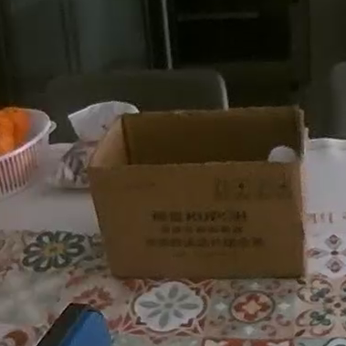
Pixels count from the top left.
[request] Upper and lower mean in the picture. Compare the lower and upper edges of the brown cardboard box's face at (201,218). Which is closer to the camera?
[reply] Upper.
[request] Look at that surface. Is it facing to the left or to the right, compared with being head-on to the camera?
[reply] Left.
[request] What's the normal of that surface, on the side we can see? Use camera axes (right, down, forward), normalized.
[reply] (-0.20, 0.48, -0.85)
